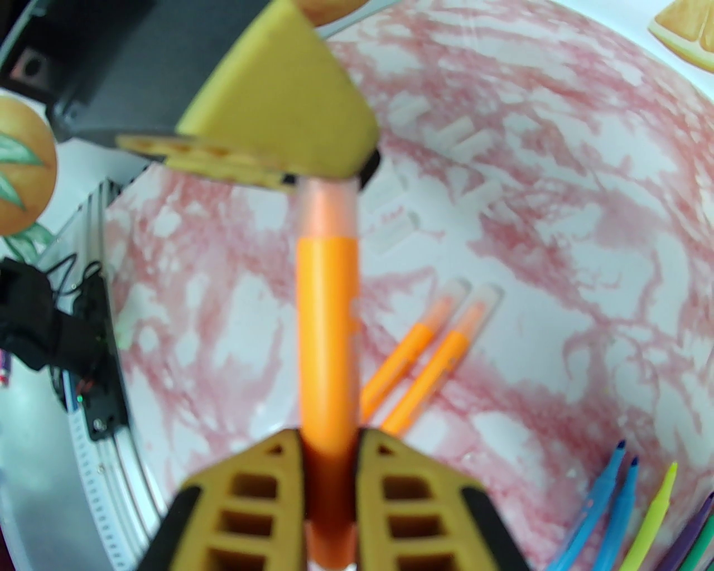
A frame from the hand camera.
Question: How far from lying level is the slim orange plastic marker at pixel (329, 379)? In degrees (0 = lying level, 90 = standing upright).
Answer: 26°

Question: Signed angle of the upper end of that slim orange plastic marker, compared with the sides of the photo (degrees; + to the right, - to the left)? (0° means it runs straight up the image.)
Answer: 0

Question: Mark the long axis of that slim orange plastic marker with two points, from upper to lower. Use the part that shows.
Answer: (329, 178) and (331, 569)

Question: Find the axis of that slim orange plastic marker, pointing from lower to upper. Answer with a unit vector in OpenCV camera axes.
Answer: [0.00, -1.00, -0.06]

